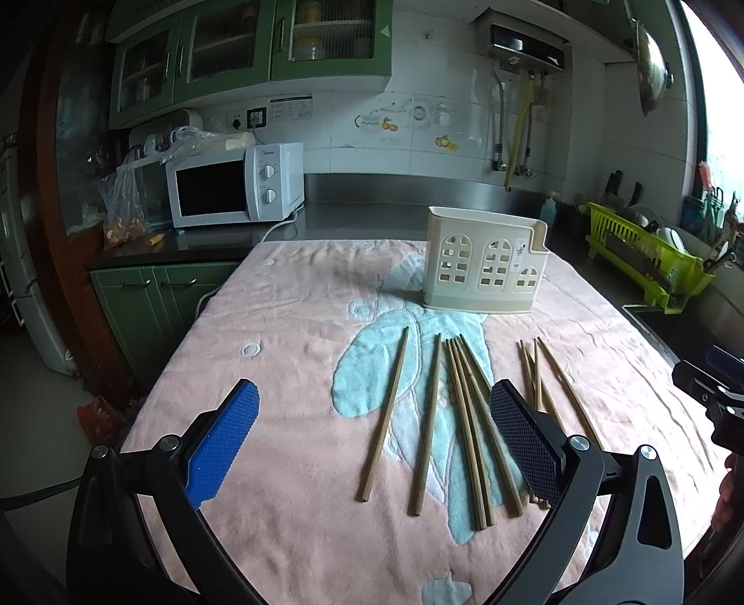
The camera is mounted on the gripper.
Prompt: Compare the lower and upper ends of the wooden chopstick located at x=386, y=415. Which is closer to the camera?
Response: Lower.

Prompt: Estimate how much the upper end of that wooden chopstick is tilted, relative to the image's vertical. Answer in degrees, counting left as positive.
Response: -15

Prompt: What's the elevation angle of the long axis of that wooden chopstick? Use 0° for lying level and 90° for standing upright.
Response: 1°.

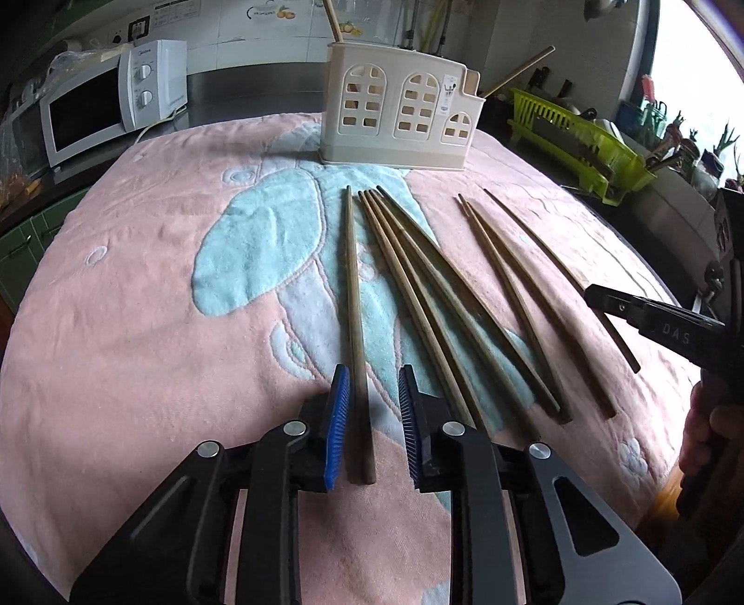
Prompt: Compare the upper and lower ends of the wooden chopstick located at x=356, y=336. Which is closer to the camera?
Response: Lower.

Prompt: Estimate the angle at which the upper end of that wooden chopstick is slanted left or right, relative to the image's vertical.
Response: Left by 4°.

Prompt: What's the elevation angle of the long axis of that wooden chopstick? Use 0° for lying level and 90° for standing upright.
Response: 2°.

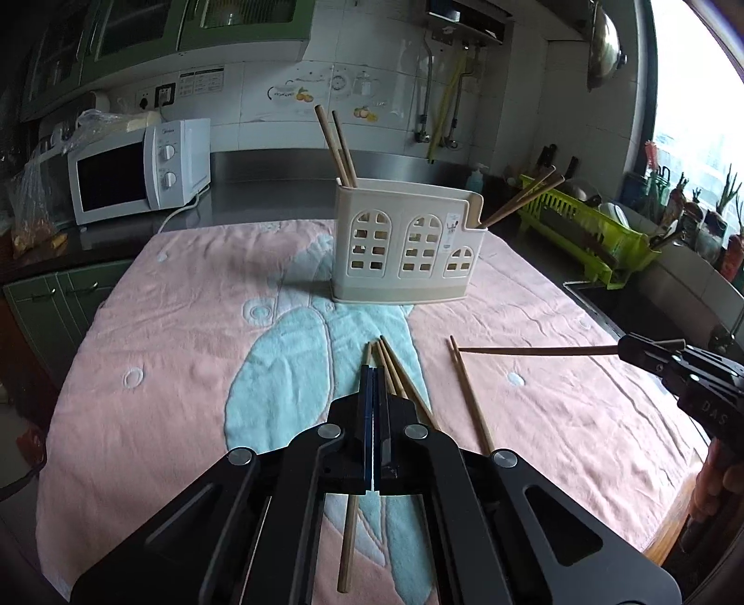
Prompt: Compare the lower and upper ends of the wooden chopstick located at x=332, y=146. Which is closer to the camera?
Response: Upper.

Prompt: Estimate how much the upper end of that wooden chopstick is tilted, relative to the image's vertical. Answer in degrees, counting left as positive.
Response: 20

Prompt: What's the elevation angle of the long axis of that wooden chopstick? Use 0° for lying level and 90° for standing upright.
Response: 63°.

